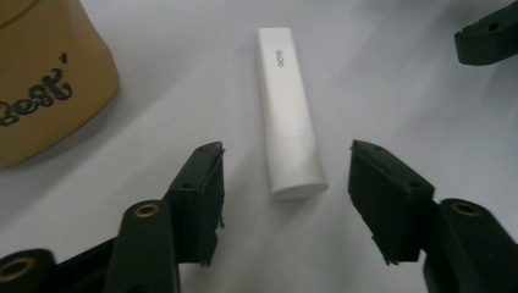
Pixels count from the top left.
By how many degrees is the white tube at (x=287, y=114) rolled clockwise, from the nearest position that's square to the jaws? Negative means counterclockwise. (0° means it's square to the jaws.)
-8
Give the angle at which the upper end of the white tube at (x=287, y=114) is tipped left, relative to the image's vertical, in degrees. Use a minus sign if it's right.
10
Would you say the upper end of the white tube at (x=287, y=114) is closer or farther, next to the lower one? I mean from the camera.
farther
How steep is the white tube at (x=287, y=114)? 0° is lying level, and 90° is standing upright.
3 degrees
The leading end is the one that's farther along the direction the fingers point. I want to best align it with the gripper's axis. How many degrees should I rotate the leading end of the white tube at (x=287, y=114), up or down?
turn it down by 47 degrees
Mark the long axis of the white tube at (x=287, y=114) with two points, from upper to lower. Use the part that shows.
(x=271, y=26) and (x=301, y=198)
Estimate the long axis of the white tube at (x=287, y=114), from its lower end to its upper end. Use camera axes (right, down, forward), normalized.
(-0.10, -0.90, 0.42)
